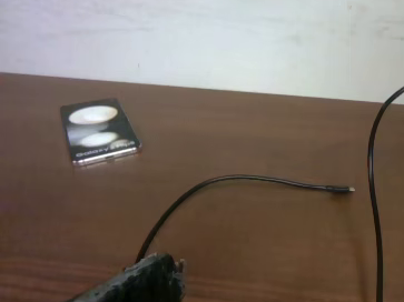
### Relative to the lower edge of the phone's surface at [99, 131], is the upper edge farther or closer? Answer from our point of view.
Farther

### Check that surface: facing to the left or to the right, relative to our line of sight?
Left

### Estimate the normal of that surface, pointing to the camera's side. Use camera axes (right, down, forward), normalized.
(-0.13, -0.84, -0.53)

